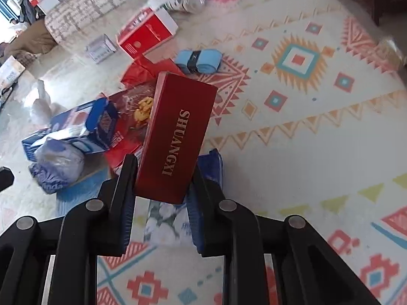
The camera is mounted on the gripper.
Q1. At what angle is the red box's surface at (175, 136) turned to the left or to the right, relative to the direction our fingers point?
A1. Right by 2°

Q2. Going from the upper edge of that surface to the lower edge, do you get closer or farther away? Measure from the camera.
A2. Farther away

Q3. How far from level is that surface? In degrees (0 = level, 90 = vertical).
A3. 57°

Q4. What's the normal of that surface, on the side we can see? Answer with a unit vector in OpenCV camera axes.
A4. (0.23, 0.29, -0.93)

